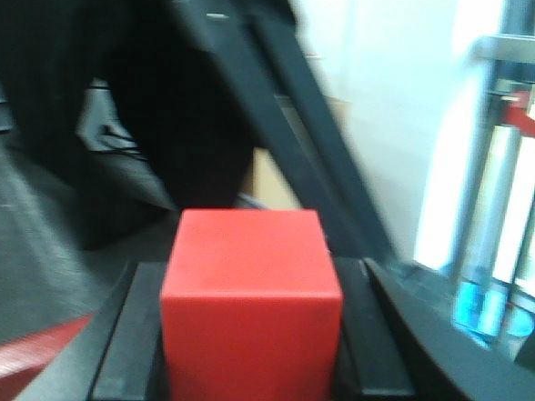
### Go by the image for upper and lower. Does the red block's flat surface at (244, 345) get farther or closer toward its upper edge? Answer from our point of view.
closer

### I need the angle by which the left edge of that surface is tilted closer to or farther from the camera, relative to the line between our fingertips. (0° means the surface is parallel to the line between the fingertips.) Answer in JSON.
{"direction": "farther", "degrees": 2}

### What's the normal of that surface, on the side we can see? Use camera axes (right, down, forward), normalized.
x=0.03, y=0.39, z=-0.92

